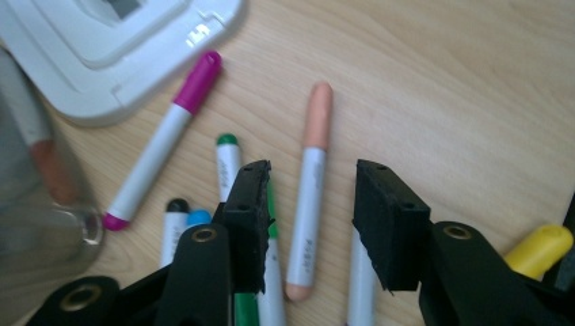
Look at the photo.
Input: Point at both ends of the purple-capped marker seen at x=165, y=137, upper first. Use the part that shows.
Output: x=217, y=53 and x=109, y=229
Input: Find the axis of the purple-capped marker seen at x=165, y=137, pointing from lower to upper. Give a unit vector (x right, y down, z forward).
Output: x=0.46, y=-0.87, z=0.17
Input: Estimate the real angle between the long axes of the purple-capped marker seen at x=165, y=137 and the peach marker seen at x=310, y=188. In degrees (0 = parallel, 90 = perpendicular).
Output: 20°
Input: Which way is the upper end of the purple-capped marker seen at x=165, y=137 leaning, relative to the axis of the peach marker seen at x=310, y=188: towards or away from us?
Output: towards us
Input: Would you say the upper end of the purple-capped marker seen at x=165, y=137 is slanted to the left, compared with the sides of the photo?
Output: nope
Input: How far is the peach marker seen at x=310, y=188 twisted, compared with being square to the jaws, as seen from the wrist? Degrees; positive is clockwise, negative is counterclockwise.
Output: 8
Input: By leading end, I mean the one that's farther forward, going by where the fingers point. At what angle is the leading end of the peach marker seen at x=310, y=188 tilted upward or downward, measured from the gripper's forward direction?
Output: upward by 59°
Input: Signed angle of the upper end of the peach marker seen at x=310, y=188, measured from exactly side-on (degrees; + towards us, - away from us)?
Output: -9
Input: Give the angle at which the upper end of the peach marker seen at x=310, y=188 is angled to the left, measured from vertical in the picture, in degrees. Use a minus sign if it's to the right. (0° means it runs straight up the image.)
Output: -6
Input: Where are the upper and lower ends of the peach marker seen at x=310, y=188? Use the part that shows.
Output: x=322, y=82 and x=297, y=301
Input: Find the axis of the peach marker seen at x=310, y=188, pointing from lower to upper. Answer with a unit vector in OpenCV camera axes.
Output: x=0.13, y=-0.97, z=0.22
